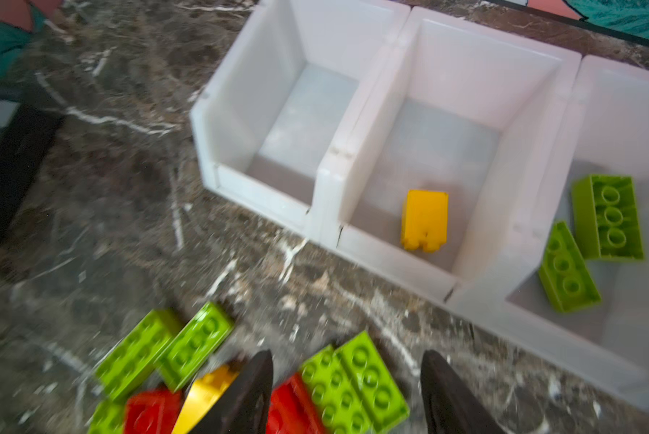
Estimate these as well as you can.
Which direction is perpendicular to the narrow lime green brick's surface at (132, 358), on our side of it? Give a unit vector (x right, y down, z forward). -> [-0.13, -0.22, -0.97]
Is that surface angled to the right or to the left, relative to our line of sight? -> Left
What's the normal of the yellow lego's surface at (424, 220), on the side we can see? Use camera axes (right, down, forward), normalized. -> [-0.18, -0.21, -0.96]
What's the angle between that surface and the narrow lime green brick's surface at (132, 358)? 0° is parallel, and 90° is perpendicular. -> 3 degrees
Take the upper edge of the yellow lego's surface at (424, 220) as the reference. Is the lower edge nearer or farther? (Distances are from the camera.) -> Nearer
